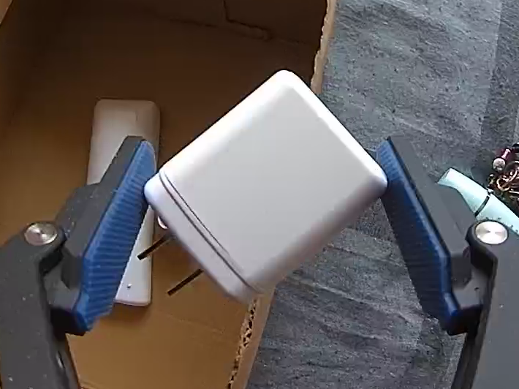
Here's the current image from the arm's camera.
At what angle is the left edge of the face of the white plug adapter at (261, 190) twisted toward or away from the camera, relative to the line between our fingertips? Away by 4 degrees
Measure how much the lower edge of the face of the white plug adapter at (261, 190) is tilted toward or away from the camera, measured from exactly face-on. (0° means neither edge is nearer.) 0 degrees
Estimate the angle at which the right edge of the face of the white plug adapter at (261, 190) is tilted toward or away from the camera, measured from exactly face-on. Toward by 5 degrees
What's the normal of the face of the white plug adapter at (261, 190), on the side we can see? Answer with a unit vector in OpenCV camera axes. [-0.09, 0.00, -1.00]
